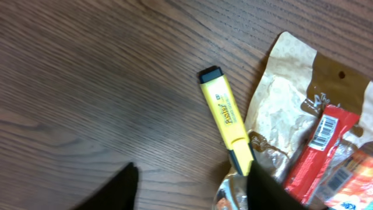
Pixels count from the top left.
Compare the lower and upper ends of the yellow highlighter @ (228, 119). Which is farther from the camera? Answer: lower
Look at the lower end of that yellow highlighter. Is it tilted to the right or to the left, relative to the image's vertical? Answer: right
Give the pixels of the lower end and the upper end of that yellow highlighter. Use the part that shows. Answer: (249, 174) and (209, 68)
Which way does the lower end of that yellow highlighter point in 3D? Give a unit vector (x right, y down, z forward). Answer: (0.39, 0.89, 0.22)
